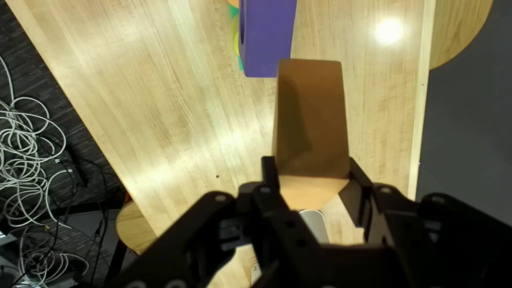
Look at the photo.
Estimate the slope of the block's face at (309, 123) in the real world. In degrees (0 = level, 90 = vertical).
57 degrees
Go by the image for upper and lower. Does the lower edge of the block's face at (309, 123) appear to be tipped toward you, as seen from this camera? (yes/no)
yes
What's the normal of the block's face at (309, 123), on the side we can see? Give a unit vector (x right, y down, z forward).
(0.02, -0.41, -0.91)
